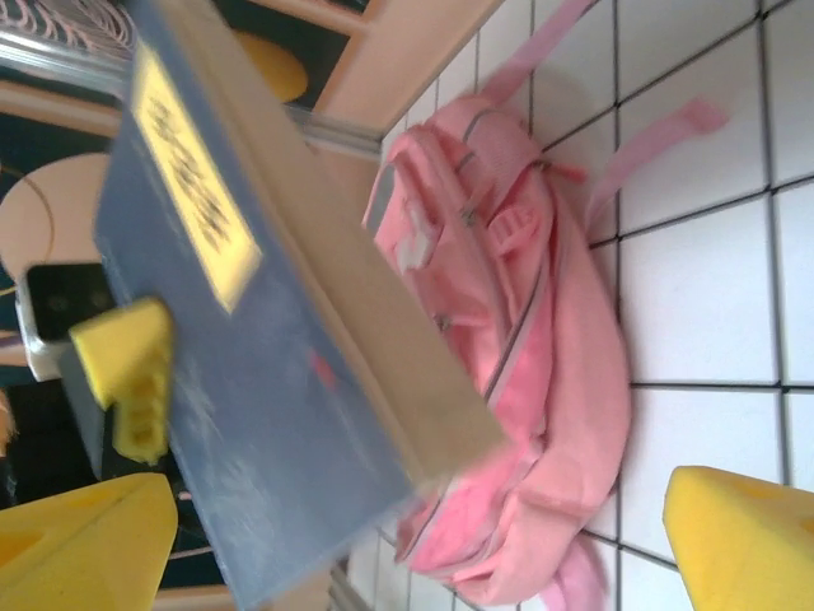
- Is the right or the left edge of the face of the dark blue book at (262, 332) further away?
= left
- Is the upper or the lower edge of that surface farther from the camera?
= lower
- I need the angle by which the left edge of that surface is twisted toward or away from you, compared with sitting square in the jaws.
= away by 44°
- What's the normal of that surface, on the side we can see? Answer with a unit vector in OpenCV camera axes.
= (-0.70, 0.13, -0.70)
